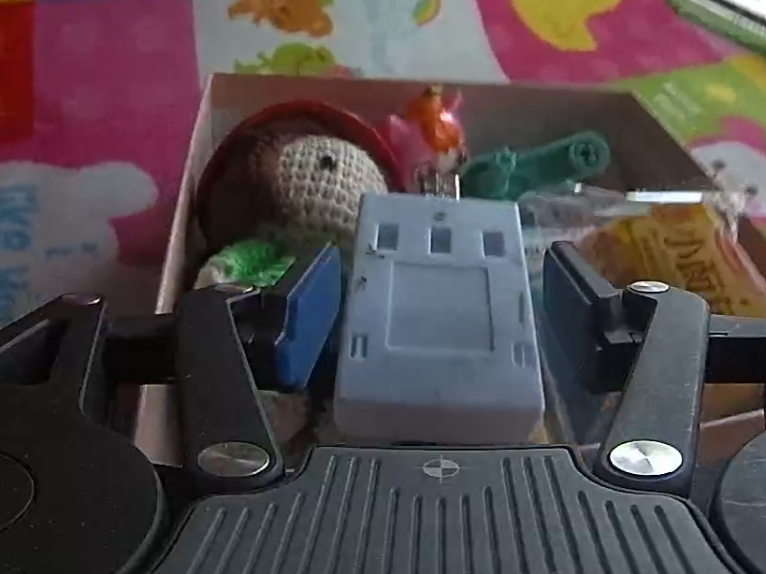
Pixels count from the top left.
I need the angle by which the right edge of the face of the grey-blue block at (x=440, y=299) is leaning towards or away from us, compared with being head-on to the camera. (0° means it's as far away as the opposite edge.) 1° towards us
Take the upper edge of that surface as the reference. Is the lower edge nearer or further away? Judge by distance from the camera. nearer
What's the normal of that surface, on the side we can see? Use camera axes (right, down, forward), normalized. [-0.07, -0.64, -0.76]
